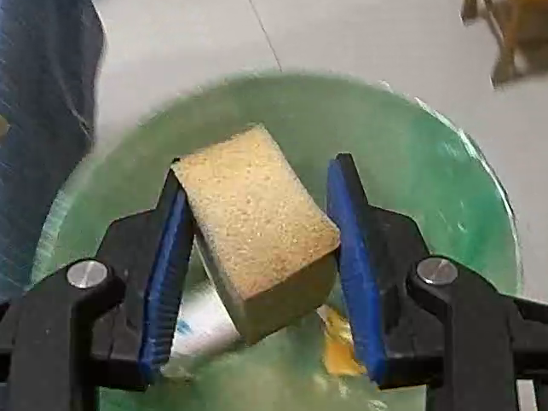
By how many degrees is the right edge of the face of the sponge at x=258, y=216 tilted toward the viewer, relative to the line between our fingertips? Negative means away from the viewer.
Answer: 2
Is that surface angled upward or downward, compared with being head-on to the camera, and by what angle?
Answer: up by 28°
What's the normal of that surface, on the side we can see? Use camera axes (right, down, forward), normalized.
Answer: x=-0.01, y=-0.48, z=-0.88
